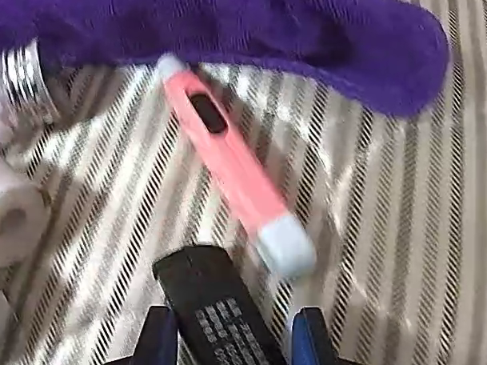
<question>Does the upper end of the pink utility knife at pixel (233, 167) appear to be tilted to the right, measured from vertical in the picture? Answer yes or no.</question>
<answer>no</answer>
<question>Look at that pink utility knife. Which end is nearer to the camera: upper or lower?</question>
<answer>lower</answer>
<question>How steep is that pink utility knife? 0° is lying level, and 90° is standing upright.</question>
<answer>1 degree</answer>
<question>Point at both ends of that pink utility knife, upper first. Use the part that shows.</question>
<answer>(163, 57) and (302, 276)</answer>
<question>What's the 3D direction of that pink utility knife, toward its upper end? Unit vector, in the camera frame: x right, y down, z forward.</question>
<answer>[-0.47, -0.75, 0.47]</answer>
